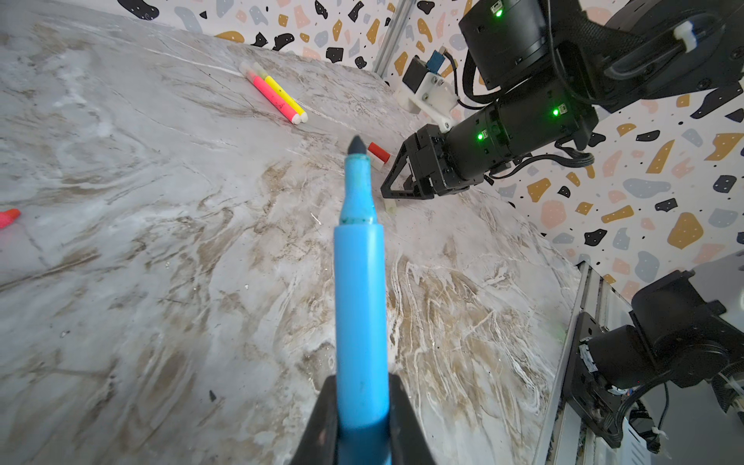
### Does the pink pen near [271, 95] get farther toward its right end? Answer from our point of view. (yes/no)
no

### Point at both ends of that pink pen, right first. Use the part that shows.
[299, 122] and [240, 64]

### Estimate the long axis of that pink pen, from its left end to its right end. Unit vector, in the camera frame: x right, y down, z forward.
[0.71, 0.68, -0.19]

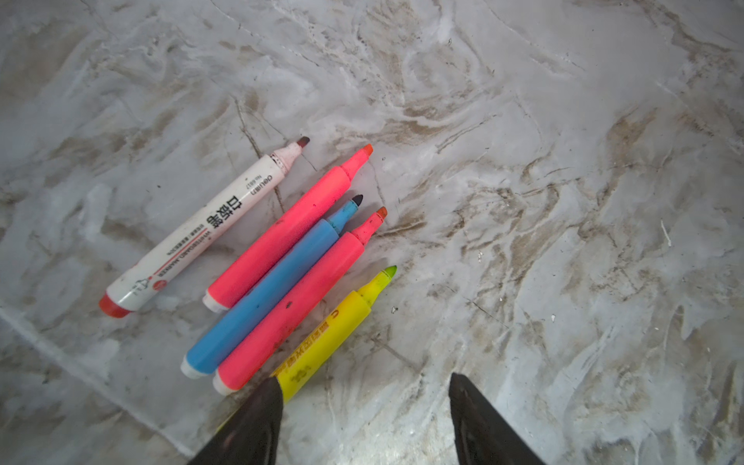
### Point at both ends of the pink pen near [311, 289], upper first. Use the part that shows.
[386, 209] and [217, 390]

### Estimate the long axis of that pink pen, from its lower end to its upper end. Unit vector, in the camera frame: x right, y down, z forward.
[0.68, -0.69, 0.26]

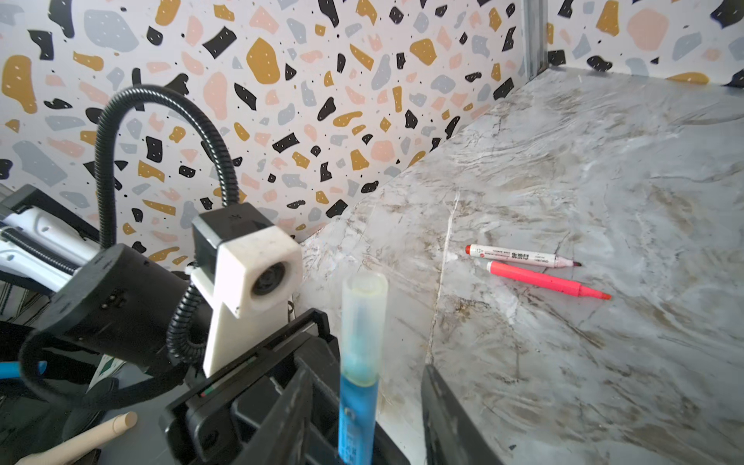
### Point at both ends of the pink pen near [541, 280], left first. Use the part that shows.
[486, 265] and [611, 298]

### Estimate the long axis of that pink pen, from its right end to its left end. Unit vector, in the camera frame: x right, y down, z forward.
[-0.73, -0.17, 0.66]

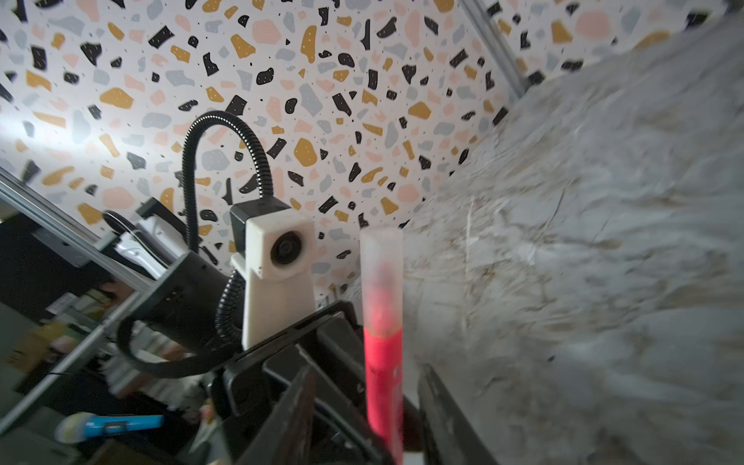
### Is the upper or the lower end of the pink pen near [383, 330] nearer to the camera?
upper

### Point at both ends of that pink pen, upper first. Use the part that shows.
[380, 227] and [386, 464]

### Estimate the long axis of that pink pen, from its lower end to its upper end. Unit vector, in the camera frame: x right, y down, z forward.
[-0.03, -0.96, -0.26]

